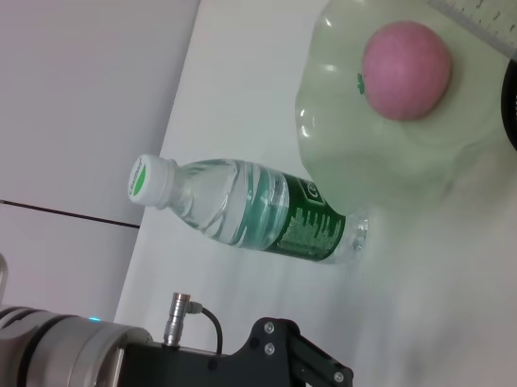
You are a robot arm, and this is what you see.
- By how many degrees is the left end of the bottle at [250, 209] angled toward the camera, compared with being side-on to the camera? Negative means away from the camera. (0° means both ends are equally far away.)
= 23
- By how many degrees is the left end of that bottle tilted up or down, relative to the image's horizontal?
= 17 degrees up
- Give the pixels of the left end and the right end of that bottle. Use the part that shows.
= [131, 171] and [364, 245]
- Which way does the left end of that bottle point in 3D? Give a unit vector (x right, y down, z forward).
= x=-0.88, y=-0.29, z=-0.38
